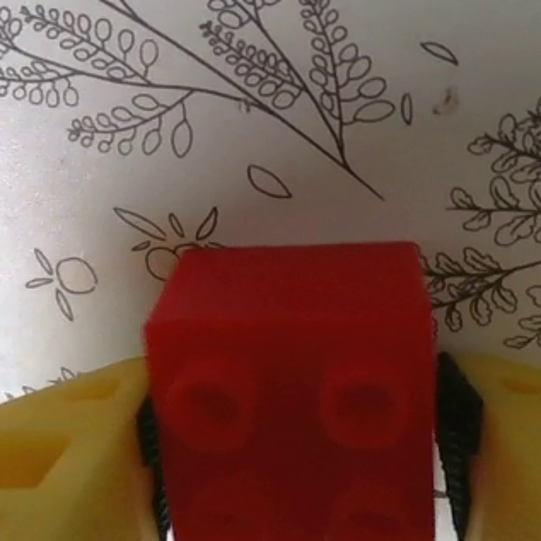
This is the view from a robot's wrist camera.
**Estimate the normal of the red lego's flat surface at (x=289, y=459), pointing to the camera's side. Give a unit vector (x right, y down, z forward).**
x=-0.10, y=0.41, z=-0.90

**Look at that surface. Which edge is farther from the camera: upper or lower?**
lower

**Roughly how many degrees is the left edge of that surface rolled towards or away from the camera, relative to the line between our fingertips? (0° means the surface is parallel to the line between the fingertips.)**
away by 4°

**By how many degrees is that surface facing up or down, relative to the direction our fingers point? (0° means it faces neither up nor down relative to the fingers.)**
up by 12°

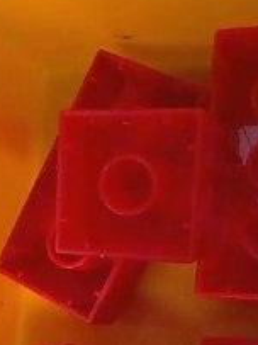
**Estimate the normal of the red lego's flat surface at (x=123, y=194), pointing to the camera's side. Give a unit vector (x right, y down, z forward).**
x=-0.24, y=-0.06, z=-0.97

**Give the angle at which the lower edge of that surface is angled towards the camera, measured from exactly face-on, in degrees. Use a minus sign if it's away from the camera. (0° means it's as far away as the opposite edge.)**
2

